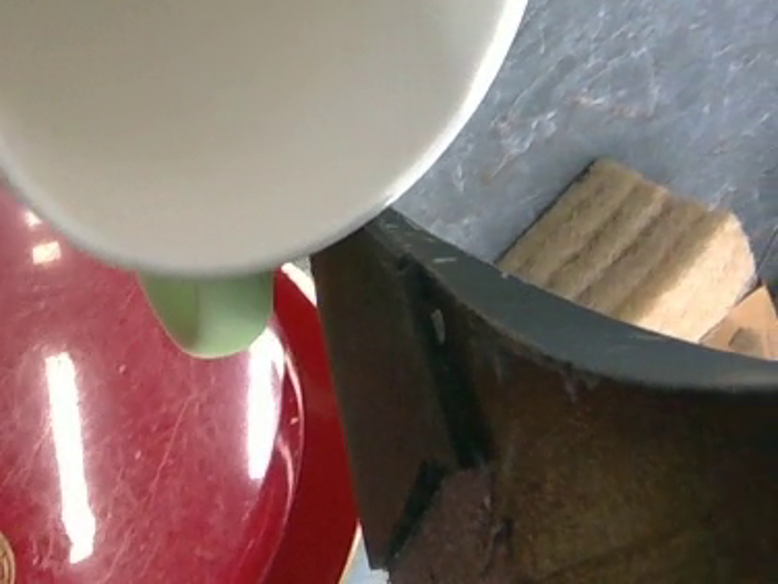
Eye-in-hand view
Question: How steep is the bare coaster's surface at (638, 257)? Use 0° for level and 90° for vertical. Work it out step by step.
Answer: Normal (right, down, forward): x=-0.25, y=-0.41, z=-0.88
Up: x=0.63, y=0.49, z=-0.60
Result: 81 deg

